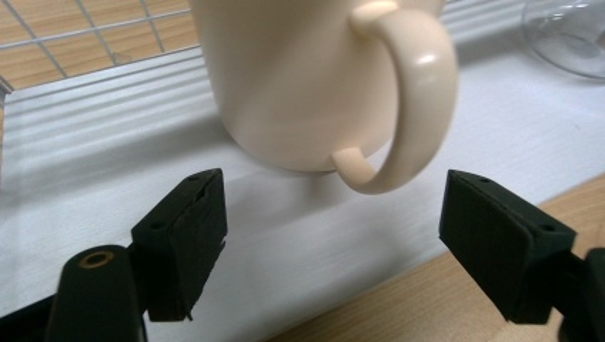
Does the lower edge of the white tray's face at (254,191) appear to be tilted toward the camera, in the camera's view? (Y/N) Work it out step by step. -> Normal (right, down, forward): x=0.02, y=-0.49, z=-0.87
Result: Y
